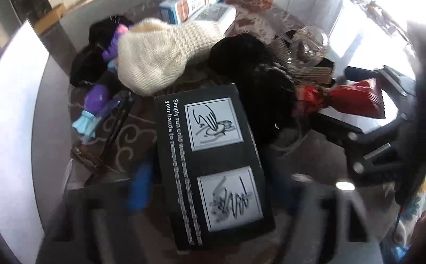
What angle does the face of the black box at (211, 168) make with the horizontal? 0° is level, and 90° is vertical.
1°
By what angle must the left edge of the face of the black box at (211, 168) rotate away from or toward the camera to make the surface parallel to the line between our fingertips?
turn it toward the camera by 2°
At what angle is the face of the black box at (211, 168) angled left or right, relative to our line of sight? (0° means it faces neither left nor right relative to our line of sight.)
0°
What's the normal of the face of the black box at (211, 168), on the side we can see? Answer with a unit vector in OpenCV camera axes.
[0.01, -0.35, -0.94]
